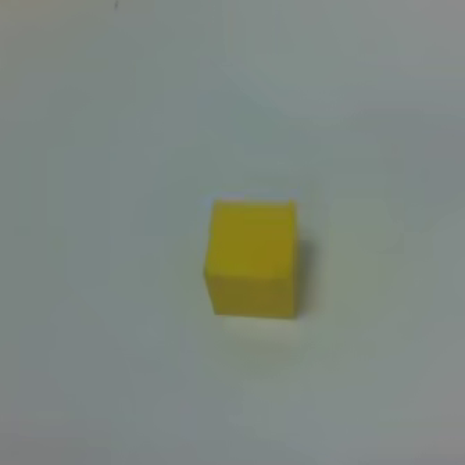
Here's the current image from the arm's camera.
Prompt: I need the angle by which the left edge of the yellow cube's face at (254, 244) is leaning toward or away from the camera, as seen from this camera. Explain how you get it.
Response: Normal (right, down, forward): (-0.10, -0.51, -0.85)
Result: 5° away

